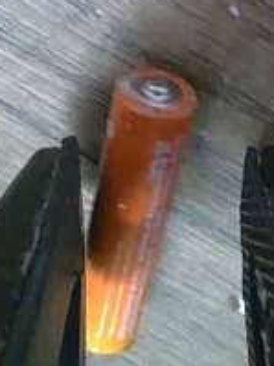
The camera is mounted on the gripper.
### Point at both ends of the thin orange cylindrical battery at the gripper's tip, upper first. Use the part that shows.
<156, 68> and <105, 354>

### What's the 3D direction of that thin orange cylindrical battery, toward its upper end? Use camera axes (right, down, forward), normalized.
x=0.14, y=-0.76, z=-0.63

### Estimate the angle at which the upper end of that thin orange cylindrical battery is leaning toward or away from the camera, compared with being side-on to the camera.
toward by 42°

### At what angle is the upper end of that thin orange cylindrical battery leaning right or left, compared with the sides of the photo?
right by 10°

